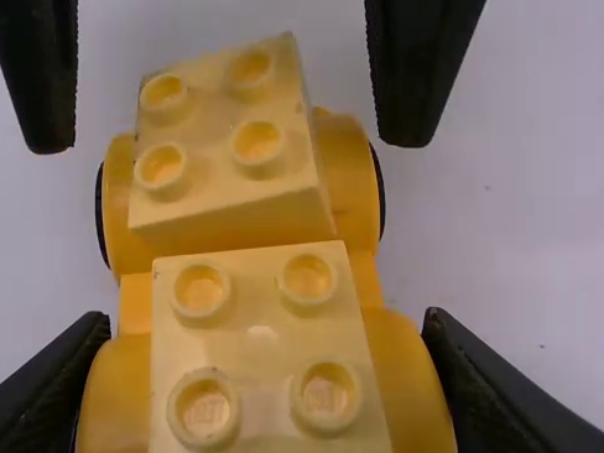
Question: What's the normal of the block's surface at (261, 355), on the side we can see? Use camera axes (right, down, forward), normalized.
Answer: x=0.01, y=-0.44, z=-0.90

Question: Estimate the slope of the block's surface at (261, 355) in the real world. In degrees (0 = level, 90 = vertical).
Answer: 5 deg

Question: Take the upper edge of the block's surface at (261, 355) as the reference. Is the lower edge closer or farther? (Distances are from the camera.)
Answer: closer

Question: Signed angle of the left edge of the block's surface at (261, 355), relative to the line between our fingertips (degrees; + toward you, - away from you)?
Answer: -3

